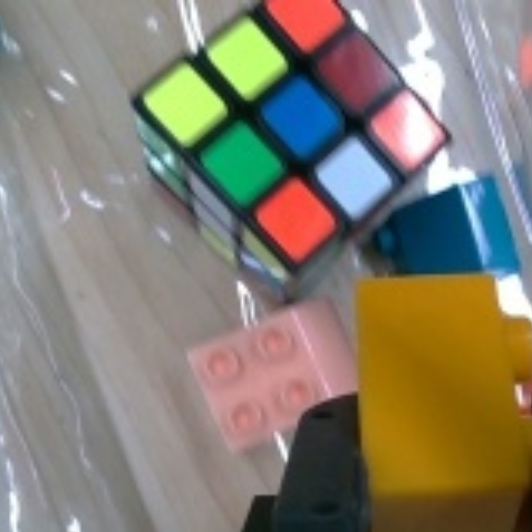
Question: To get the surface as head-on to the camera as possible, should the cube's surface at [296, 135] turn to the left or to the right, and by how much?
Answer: turn it to the left by 8°

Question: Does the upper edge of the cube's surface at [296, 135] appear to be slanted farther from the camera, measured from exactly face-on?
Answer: yep

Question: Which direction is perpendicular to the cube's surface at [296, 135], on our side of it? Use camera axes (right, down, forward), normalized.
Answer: [0.08, -0.19, -0.98]

